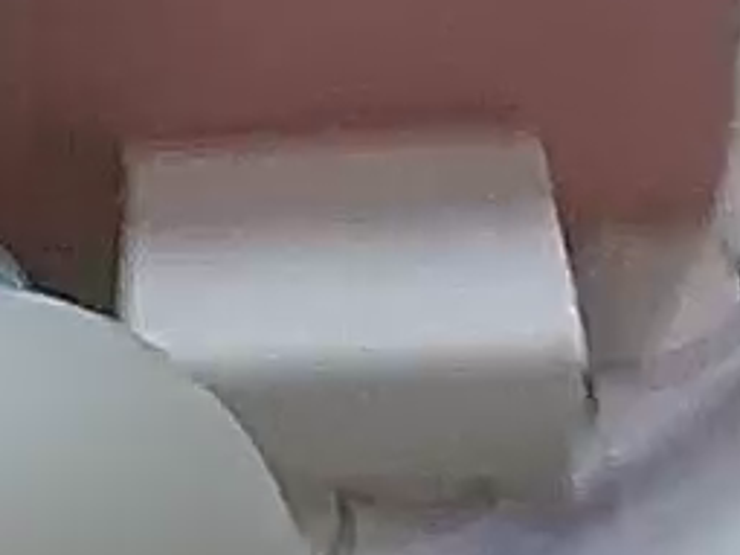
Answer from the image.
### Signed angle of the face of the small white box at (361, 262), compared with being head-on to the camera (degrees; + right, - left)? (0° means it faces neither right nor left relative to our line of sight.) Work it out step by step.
Normal (right, down, forward): x=0.01, y=-0.71, z=-0.71
Result: 1

